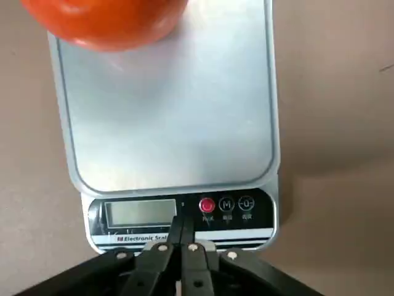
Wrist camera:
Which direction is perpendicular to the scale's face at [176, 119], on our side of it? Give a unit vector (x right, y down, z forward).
(-0.04, 0.10, -0.99)

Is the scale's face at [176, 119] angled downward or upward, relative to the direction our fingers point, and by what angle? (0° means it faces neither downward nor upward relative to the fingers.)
1 degree upward

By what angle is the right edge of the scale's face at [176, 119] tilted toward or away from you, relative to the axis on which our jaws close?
1 degree toward me

